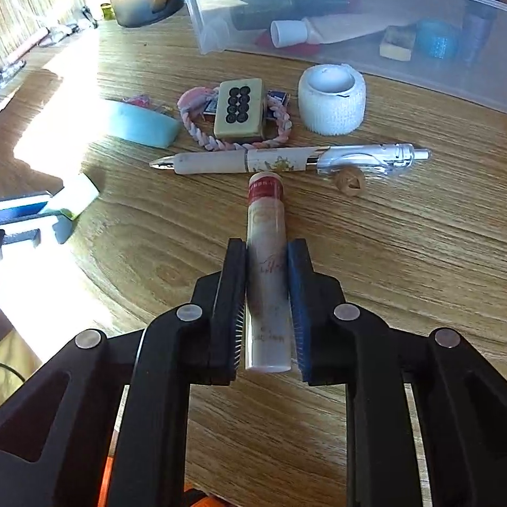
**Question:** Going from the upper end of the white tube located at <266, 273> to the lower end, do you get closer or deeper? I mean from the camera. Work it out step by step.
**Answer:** Ends: lower <269, 373>; upper <263, 172>
Axis, upper to lower (right, down, forward): x=0.00, y=0.87, z=-0.49
Result: Closer

